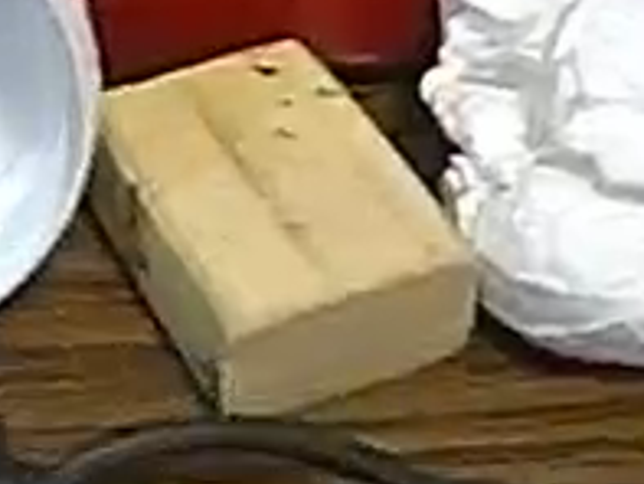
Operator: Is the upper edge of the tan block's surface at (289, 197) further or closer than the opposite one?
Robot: Further
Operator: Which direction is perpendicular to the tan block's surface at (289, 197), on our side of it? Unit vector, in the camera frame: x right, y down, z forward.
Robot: (0.06, -0.72, -0.69)
